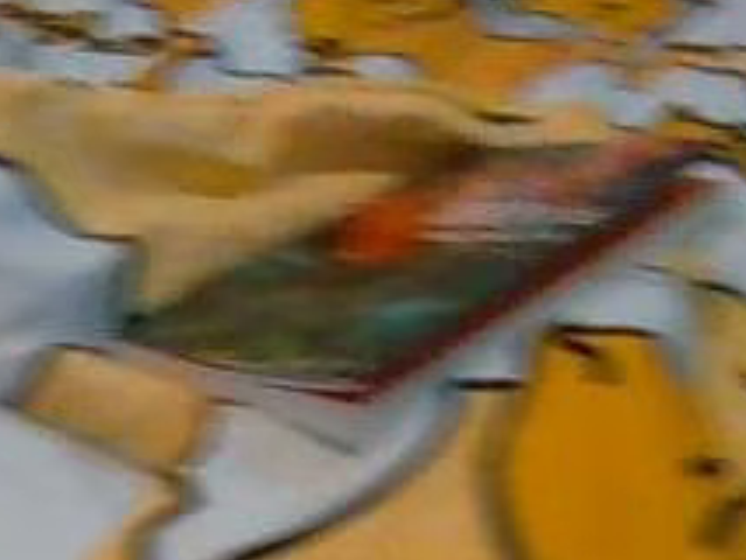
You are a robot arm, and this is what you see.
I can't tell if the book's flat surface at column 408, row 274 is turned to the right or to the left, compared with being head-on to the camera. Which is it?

Left.

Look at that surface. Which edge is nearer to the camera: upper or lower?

Lower.

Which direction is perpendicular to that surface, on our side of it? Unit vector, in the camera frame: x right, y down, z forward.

x=-0.24, y=-0.91, z=-0.33

